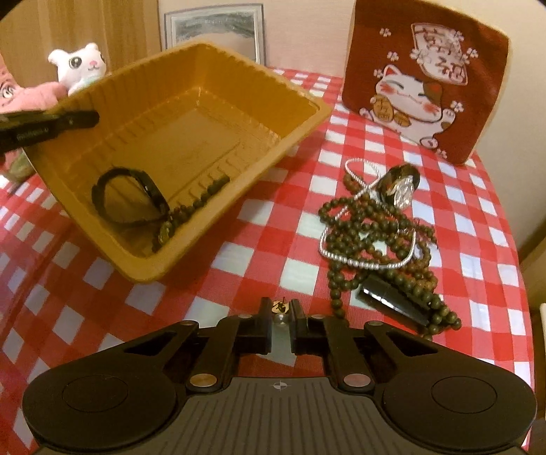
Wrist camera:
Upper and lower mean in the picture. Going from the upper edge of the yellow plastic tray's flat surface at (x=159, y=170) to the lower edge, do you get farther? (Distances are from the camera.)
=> no
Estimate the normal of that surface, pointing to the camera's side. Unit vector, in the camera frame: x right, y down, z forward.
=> x=0.27, y=-0.48, z=-0.83
